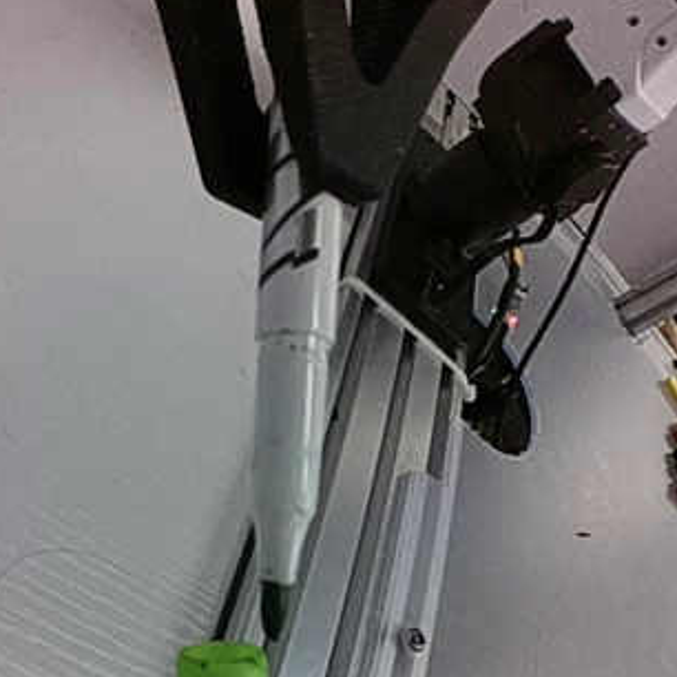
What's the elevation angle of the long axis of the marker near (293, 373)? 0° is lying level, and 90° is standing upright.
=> 22 deg
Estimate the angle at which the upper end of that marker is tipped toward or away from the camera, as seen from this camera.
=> away by 12 deg
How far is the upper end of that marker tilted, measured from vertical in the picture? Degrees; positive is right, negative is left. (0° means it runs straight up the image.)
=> 3
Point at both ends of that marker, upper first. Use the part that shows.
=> (306, 108) and (275, 638)
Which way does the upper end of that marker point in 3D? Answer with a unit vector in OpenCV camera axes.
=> x=0.05, y=-0.97, z=0.23
